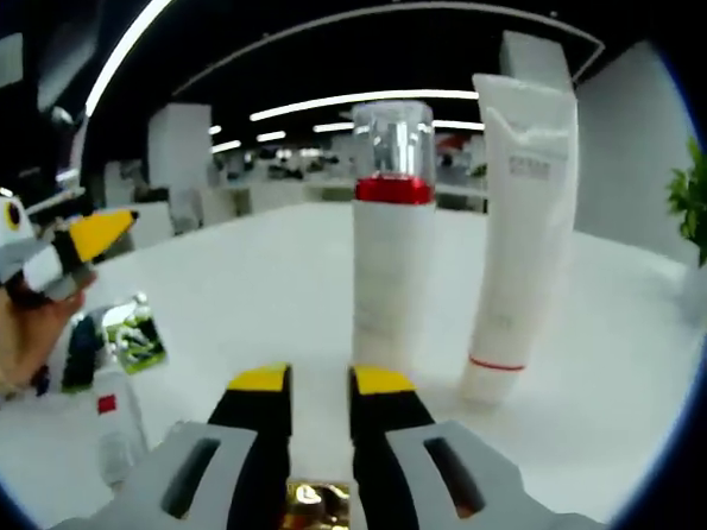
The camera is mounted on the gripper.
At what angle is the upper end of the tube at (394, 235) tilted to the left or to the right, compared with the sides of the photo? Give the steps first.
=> Ends: upper (394, 101); lower (379, 370)
Result: 3 deg to the right
